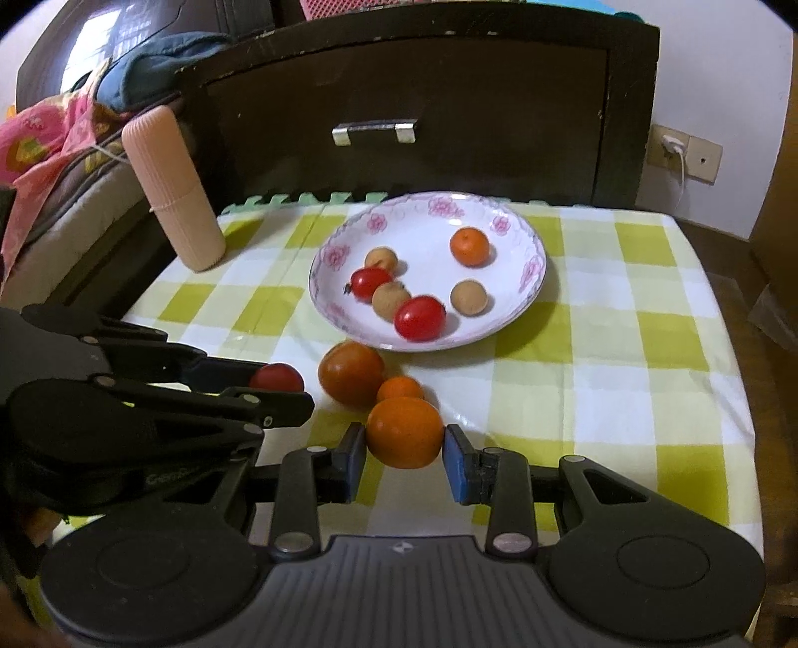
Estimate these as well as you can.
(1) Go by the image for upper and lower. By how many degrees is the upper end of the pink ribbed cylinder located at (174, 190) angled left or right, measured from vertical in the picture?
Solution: 24 degrees left
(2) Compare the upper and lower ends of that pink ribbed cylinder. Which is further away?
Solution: Lower
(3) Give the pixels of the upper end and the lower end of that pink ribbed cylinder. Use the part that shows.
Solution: (143, 113) and (210, 266)
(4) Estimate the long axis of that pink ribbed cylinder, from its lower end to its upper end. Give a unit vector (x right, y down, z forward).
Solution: (-0.10, -0.67, -0.74)
